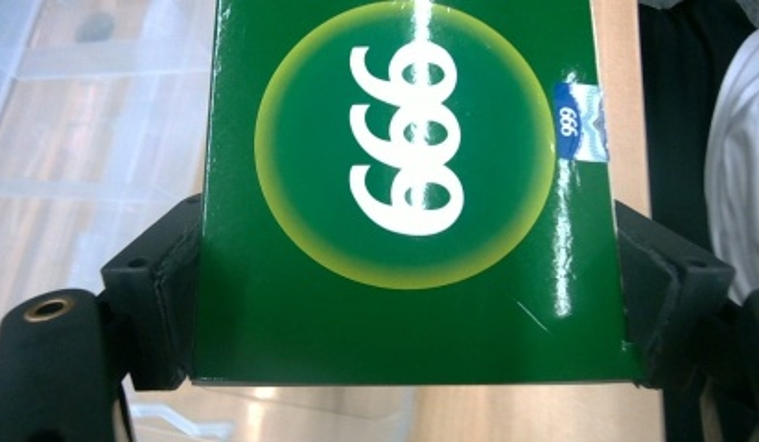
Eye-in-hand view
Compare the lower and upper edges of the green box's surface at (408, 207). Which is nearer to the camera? lower
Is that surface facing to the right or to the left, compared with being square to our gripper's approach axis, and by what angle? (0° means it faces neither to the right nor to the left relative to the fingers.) 0°
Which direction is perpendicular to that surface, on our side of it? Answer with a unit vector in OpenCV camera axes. [0.03, -0.17, -0.99]
